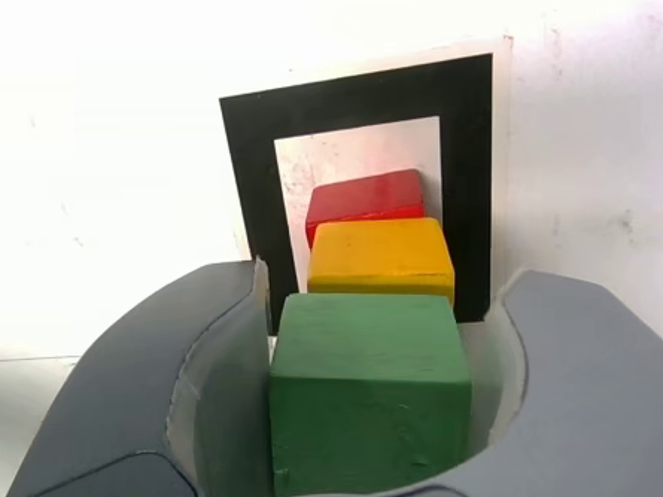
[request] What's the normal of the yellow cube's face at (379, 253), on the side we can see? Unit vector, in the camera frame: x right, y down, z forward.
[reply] [-0.08, -0.90, -0.43]
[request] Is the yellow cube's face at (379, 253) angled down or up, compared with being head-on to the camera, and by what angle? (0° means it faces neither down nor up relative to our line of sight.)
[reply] up by 64 degrees
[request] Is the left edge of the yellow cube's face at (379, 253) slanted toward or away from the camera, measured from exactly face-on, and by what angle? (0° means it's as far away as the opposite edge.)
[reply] away by 5 degrees
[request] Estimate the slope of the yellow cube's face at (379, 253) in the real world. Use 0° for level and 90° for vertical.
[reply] 88 degrees
